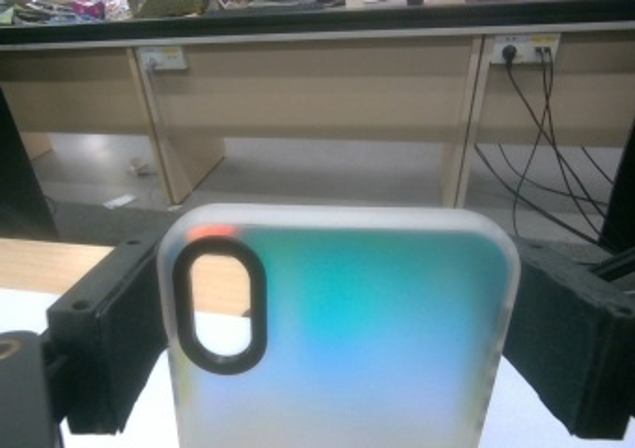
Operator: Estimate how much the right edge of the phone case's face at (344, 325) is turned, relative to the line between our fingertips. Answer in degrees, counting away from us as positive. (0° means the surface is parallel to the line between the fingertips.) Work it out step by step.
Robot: Normal (right, down, forward): [0.06, 0.33, -0.94]
Line between the fingertips: [1.00, 0.01, 0.07]
Result: -1
